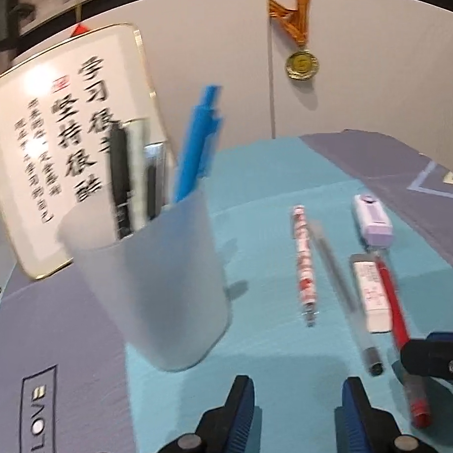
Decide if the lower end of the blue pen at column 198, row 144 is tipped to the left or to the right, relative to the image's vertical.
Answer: Left
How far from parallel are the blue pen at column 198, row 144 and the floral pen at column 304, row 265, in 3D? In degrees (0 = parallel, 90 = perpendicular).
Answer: 78 degrees
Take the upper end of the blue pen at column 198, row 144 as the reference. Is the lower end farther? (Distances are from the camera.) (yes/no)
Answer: Yes
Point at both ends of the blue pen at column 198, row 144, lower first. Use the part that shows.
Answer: column 184, row 203 and column 216, row 86
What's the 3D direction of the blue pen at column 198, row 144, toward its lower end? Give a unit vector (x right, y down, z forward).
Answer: [-0.23, 0.89, 0.41]
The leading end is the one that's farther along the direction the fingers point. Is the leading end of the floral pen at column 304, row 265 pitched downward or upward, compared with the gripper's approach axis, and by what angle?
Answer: 35 degrees up
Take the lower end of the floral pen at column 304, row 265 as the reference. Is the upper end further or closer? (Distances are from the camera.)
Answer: Further
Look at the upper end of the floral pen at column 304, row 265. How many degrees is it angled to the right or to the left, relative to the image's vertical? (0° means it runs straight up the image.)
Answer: 6 degrees left
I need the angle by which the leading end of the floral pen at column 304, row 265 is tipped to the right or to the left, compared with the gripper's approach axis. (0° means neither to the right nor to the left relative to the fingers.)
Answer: 5 degrees left
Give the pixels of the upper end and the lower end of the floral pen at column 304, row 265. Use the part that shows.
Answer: column 297, row 205 and column 311, row 326
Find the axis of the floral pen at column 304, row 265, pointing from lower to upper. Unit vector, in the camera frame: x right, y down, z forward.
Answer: [0.11, -0.57, 0.81]
